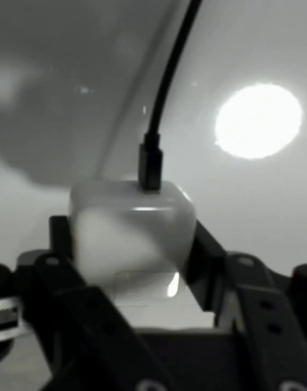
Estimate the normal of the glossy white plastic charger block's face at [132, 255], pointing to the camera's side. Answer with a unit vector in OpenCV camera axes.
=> [0.26, 0.32, -0.91]
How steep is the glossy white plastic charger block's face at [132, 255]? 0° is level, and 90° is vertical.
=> 18°
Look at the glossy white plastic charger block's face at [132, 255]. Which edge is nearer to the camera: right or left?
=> left
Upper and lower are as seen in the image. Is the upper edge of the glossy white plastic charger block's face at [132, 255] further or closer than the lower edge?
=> closer
